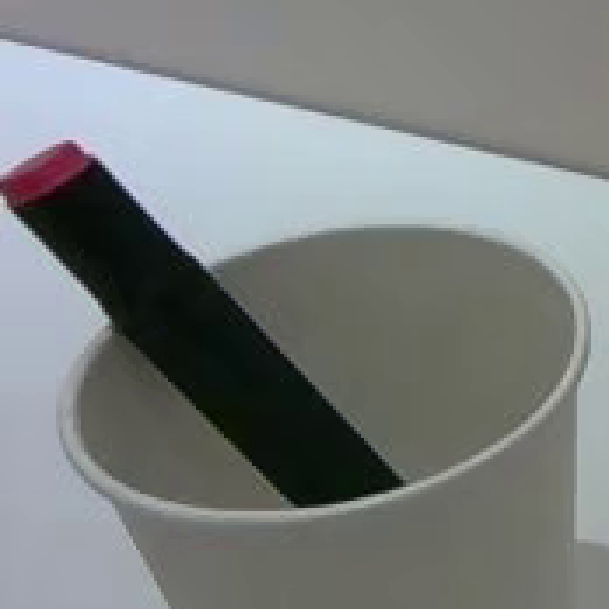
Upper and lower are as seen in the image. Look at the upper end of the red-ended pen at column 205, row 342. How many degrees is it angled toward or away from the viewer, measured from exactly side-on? toward by 15°
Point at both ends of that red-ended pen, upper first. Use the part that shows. column 33, row 158 and column 364, row 510
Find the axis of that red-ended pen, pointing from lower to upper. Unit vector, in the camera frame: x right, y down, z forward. x=-0.59, y=-0.76, z=-0.27
